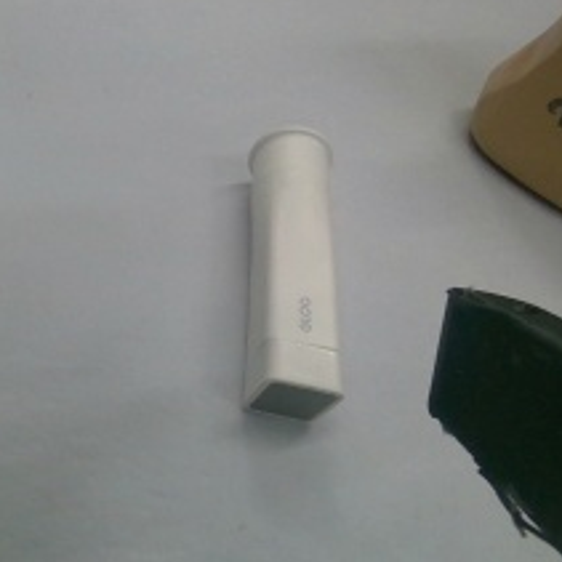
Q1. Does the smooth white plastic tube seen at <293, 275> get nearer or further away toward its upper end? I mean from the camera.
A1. Further away.

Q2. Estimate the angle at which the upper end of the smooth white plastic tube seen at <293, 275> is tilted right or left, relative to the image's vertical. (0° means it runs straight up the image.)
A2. 0 degrees.

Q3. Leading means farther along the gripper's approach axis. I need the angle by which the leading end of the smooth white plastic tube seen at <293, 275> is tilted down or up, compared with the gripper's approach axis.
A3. Up by 39 degrees.

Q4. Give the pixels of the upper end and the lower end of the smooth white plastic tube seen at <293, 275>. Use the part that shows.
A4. <292, 128> and <294, 418>

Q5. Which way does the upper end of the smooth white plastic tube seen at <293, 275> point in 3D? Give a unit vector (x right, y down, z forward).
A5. x=0.00, y=-0.80, z=0.59

